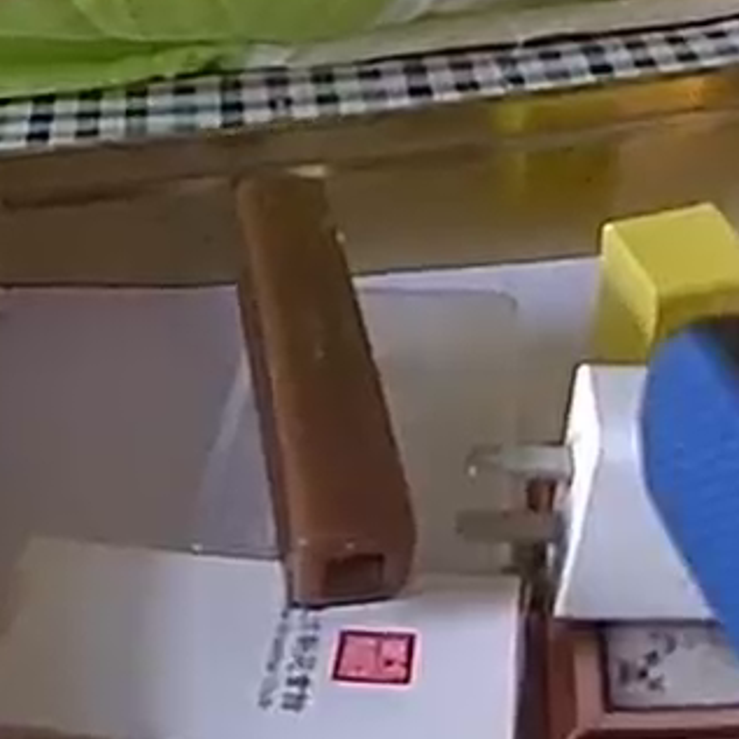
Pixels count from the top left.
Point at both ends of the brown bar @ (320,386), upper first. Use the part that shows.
(279,169) and (357,603)
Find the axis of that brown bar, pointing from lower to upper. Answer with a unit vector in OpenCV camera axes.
(-0.15, -0.61, 0.78)
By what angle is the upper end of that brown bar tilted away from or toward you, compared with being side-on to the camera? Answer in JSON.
{"direction": "away", "degrees": 53}
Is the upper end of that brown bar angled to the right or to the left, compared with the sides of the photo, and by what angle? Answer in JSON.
{"direction": "left", "degrees": 10}
